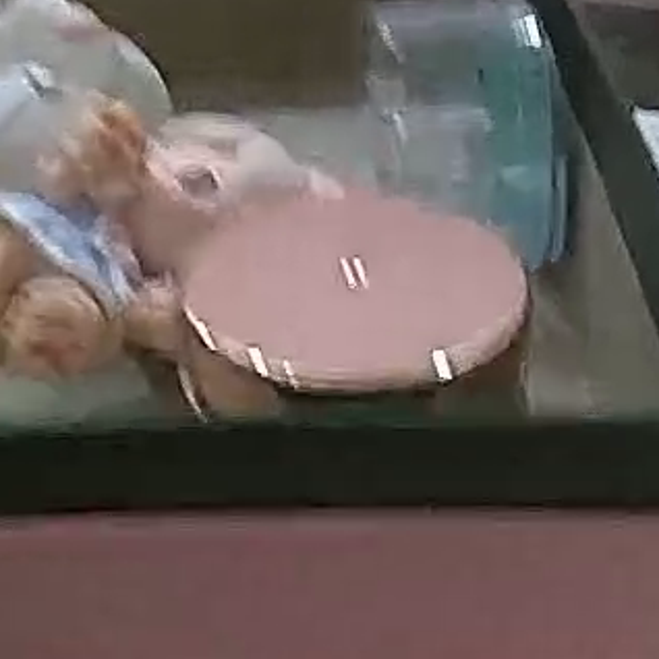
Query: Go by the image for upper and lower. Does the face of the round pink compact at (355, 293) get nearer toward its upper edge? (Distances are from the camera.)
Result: no
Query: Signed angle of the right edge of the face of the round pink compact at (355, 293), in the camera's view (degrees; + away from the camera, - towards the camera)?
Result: -2
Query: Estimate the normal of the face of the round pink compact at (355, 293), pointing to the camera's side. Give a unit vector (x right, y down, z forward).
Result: (-0.03, -0.80, -0.60)
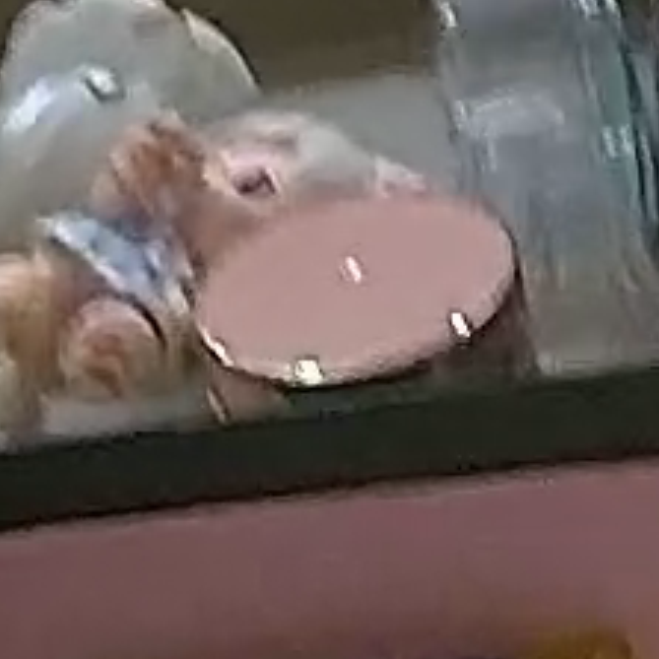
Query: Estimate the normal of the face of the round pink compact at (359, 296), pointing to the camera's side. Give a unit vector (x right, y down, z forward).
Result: (-0.21, -0.80, -0.57)
